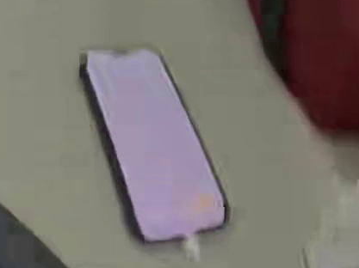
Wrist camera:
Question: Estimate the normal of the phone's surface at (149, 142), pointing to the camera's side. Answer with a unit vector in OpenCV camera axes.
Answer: [0.46, -0.56, -0.69]

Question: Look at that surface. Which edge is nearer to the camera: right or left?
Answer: The left edge.

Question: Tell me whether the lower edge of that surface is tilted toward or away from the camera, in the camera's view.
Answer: Toward the camera.

